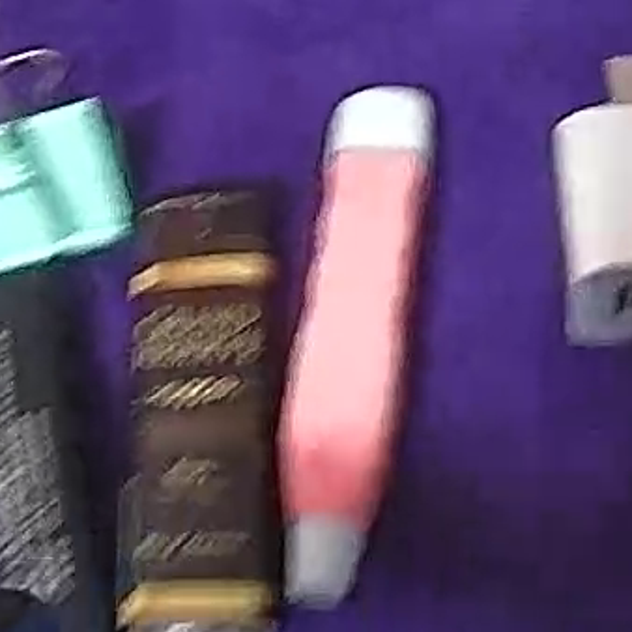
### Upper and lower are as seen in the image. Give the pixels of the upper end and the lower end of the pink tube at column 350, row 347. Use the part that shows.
column 394, row 86 and column 310, row 609

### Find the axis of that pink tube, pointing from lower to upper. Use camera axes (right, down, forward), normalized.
[0.16, -0.91, 0.38]

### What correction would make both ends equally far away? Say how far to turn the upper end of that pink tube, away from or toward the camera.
Turn it 23 degrees toward the camera

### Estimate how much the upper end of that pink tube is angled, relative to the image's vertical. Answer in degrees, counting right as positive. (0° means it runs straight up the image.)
9

